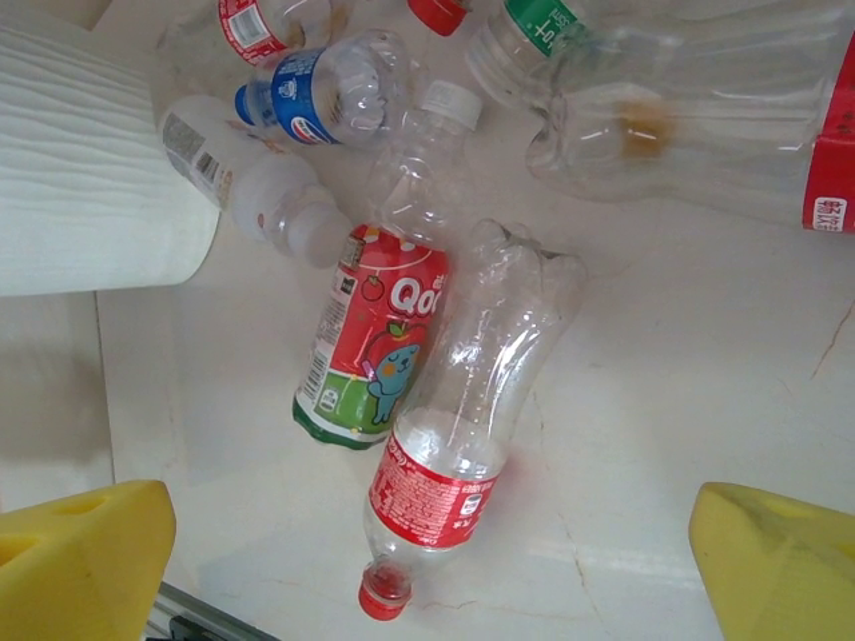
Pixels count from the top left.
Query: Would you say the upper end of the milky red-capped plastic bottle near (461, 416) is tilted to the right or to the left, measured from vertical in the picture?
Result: to the right
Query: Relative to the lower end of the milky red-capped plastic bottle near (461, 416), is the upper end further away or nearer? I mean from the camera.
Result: nearer
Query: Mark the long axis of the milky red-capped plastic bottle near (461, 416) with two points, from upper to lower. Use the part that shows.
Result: (538, 233) and (375, 618)
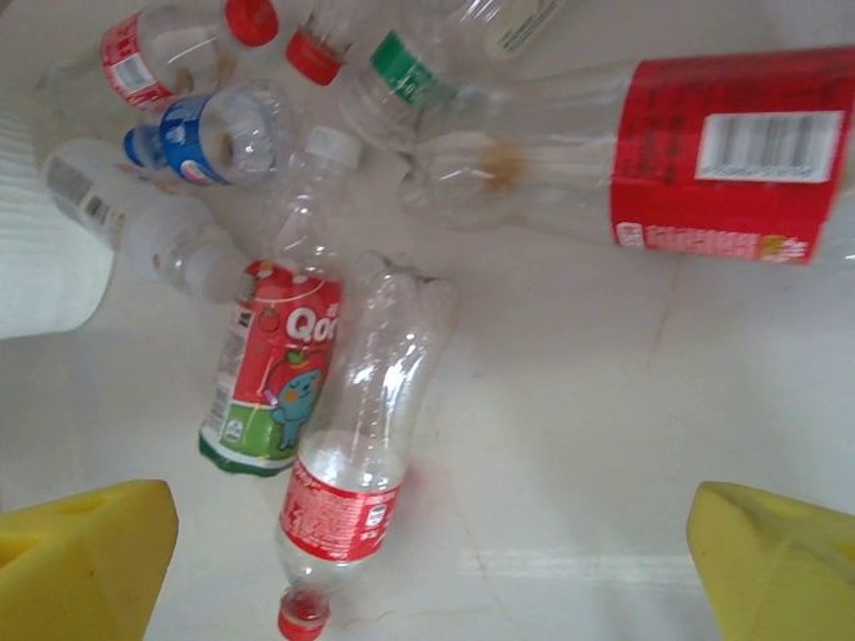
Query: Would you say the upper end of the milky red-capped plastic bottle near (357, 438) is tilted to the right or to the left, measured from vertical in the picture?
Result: to the right
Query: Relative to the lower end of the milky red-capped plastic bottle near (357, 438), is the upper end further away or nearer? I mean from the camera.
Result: nearer
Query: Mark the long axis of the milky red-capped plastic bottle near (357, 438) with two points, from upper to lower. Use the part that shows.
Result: (413, 266) and (292, 640)
